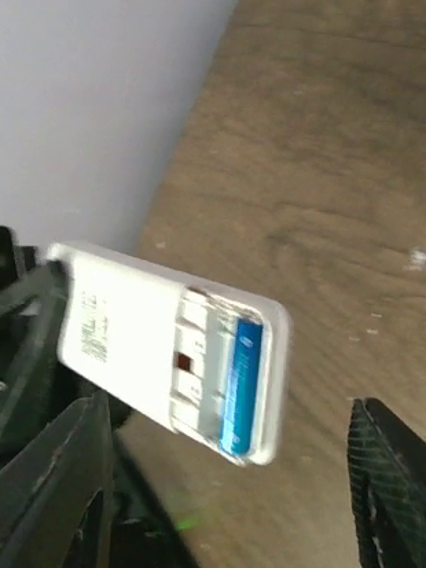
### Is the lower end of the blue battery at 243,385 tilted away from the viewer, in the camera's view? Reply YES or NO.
YES

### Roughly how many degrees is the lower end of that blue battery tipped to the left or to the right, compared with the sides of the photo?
left by 8 degrees

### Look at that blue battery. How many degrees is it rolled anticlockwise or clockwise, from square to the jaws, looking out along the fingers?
clockwise by 8 degrees

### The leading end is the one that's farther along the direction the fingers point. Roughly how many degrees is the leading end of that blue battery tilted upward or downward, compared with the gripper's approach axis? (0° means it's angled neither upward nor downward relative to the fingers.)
up by 70 degrees

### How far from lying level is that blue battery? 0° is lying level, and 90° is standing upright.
9 degrees

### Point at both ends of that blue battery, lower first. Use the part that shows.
233,455 and 252,319

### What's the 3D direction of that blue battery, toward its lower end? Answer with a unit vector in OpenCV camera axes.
[-0.13, 0.98, 0.18]

